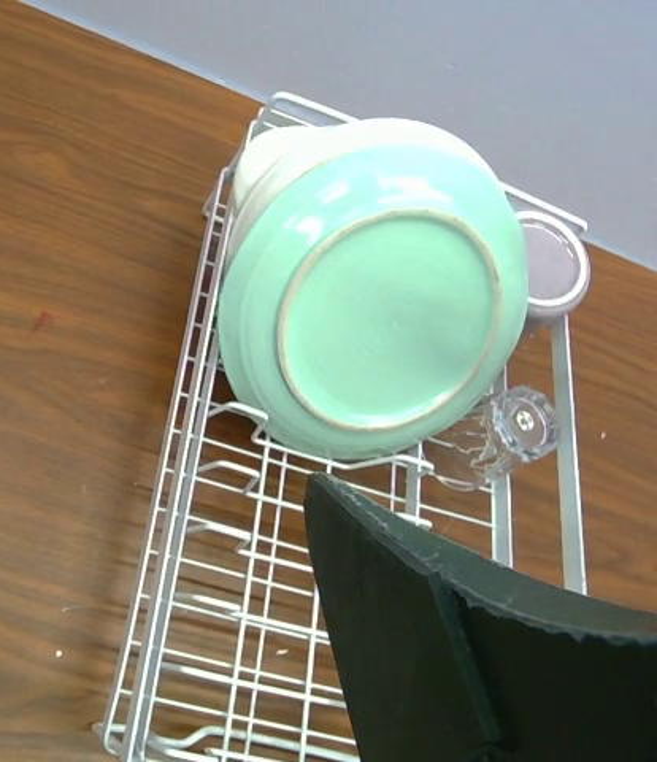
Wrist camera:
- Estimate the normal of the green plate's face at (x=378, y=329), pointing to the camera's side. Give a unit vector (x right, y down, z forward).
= x=0.34, y=0.34, z=-0.88
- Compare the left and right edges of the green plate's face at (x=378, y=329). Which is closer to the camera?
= the left edge
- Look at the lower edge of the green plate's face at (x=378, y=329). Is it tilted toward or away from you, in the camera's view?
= away from me
